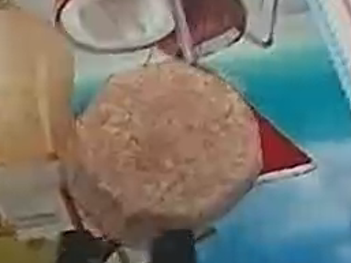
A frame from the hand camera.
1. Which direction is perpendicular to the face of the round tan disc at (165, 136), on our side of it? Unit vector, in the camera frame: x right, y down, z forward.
[0.08, -0.50, -0.86]
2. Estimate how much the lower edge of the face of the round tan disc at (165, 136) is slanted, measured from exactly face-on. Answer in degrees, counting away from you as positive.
-30
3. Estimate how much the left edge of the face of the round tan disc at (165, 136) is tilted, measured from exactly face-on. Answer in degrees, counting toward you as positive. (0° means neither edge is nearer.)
5
